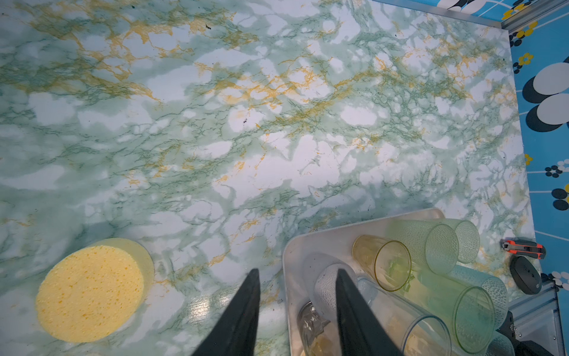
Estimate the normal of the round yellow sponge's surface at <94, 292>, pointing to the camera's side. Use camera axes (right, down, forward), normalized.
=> x=0.26, y=-0.02, z=-0.96
